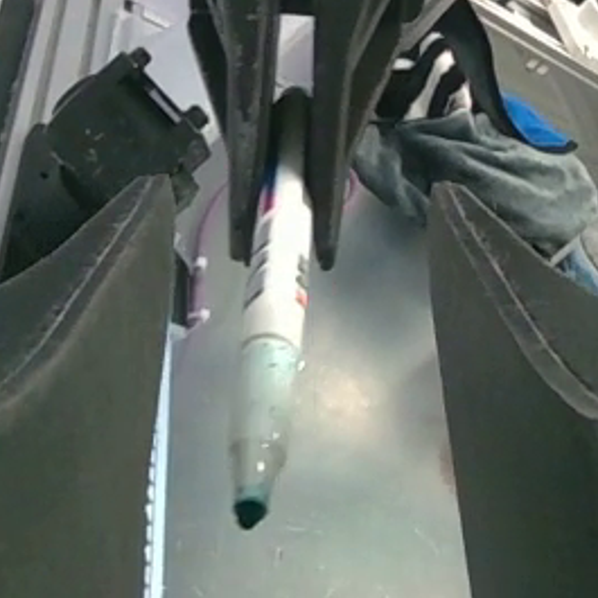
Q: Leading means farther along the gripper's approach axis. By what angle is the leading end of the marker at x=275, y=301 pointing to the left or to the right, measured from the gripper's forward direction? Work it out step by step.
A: Ends: upper x=296, y=94; lower x=253, y=527
Axis, lower to upper (right, down, forward): x=0.04, y=-0.61, z=0.79
Fingers: x=0.01, y=-0.89, z=0.45
Result: to the right by 1 deg
